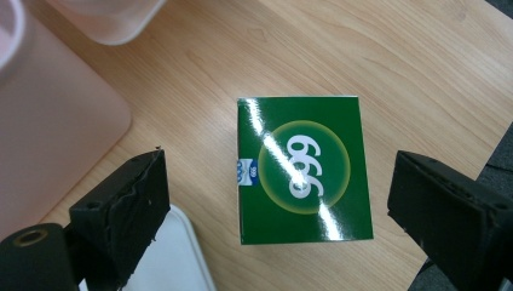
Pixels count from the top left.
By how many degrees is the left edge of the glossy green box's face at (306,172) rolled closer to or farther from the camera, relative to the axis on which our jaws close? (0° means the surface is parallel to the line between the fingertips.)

1° closer to the camera

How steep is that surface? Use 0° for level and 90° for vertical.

0°

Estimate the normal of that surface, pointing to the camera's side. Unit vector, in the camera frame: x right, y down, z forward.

[0.03, -0.19, -0.98]

